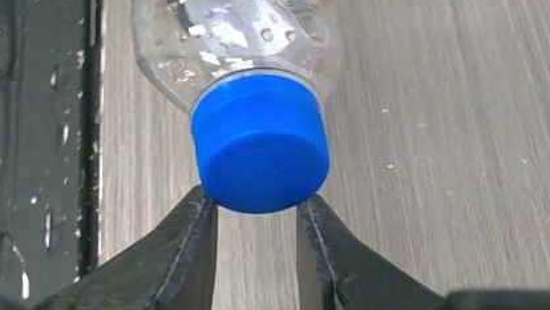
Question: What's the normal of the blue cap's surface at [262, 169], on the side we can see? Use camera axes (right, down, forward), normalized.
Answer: [0.15, 0.66, -0.74]

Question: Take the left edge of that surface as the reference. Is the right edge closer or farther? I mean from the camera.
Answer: Farther.

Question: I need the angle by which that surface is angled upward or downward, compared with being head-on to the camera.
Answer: Down by 43°.

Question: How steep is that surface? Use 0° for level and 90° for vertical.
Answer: 59°.

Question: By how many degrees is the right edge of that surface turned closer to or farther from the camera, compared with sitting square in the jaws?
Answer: Farther by 8°.

